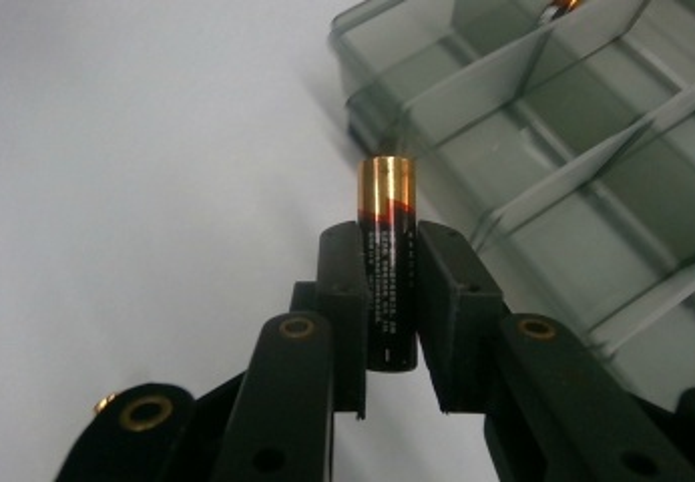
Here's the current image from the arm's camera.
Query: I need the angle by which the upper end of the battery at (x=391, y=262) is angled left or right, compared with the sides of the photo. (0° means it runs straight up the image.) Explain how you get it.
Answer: Ends: upper (x=386, y=156); lower (x=395, y=370)
Result: left by 2 degrees
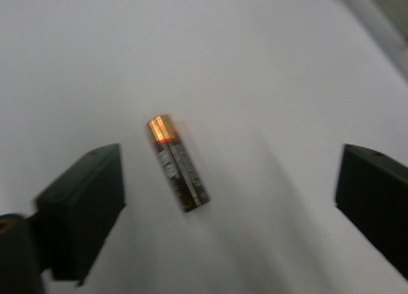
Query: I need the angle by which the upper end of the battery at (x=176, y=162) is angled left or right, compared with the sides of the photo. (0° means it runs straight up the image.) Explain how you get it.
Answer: Ends: upper (x=154, y=117); lower (x=197, y=207)
Result: left by 26 degrees
